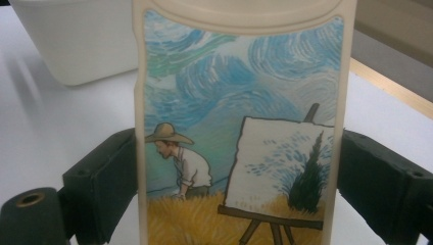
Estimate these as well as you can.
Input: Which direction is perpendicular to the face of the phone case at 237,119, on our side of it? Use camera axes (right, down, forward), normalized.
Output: (-0.01, 0.15, -0.99)
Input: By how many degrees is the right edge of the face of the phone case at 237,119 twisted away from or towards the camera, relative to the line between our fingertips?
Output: 1° towards
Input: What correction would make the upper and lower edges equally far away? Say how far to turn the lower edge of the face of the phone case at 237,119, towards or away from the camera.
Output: Turn it 8° towards the camera
